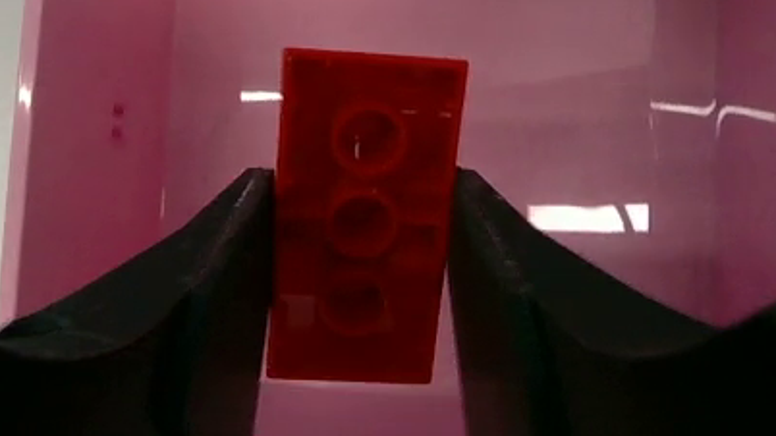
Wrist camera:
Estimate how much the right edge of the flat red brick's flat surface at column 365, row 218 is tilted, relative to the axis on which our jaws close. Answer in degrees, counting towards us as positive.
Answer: 0
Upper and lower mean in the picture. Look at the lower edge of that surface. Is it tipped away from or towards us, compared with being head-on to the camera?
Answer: away from us
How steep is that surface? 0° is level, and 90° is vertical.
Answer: 13 deg
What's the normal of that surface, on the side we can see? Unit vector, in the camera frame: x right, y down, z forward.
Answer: [0.02, 0.28, -0.96]
